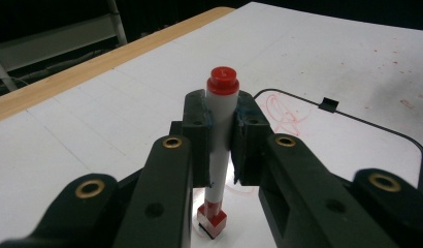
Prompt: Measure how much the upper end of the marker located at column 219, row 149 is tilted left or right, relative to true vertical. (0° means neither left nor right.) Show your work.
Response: Ends: upper column 226, row 66; lower column 211, row 238
Axis, lower to upper (right, down, forward): [0.05, -0.86, -0.50]
Up: [-0.01, -0.74, -0.67]
Result: 3 degrees right.

